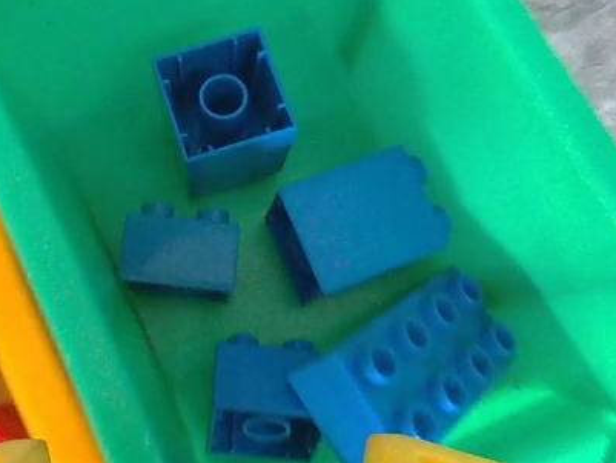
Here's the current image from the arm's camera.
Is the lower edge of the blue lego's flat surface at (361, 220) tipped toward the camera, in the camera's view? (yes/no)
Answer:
yes
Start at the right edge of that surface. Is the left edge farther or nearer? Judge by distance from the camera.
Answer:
nearer
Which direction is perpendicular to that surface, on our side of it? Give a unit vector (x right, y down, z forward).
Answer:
(0.22, -0.21, -0.95)
